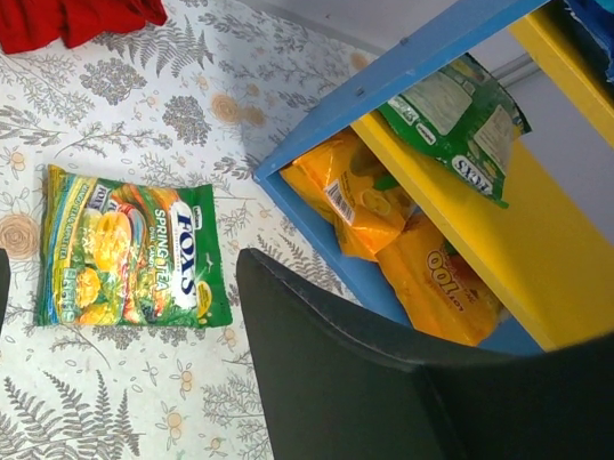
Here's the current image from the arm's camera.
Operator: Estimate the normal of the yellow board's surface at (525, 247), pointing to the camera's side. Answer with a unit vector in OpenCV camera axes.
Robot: (0.67, -0.31, -0.68)
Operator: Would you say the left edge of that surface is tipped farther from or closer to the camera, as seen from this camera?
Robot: Closer
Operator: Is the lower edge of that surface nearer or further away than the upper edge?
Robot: Nearer
